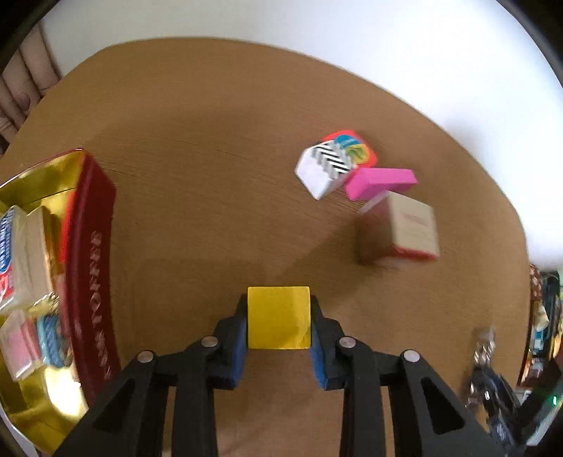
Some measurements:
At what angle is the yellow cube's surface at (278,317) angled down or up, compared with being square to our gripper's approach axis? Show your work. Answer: Normal (right, down, forward): (0.03, -0.37, -0.93)
Fingers: (-0.03, -0.21, 0.98)
Result: 34 deg up
